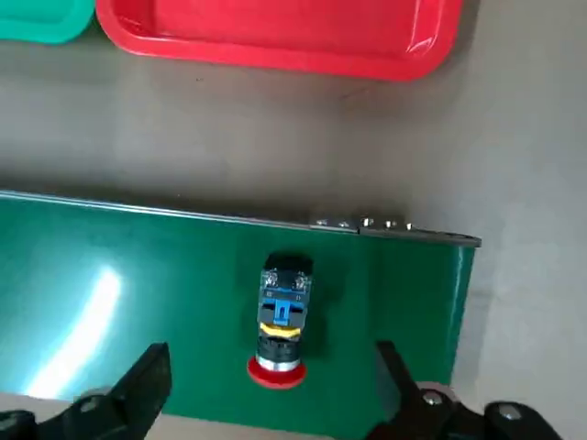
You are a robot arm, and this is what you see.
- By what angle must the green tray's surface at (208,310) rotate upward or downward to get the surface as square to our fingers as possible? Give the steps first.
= Normal (right, down, forward): x=-0.06, y=0.13, z=-0.99
Fingers: x=0.01, y=-0.11, z=0.99
Result: turn it 1 degree up
